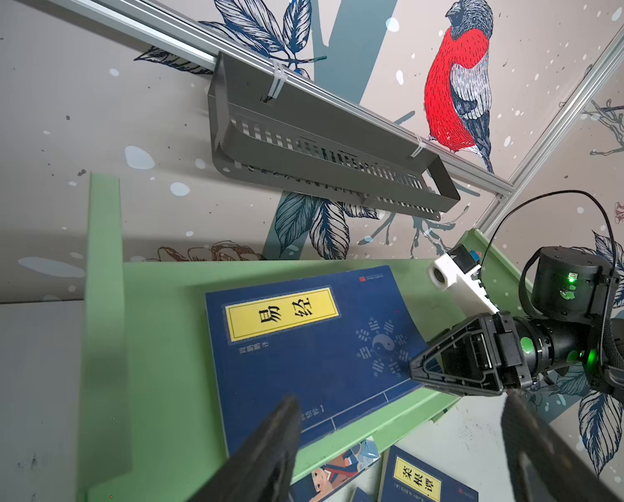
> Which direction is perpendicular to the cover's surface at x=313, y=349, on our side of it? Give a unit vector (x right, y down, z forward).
[0.32, -0.63, -0.71]
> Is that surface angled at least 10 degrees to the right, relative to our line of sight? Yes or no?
yes
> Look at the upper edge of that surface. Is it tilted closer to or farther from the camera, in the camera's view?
farther from the camera
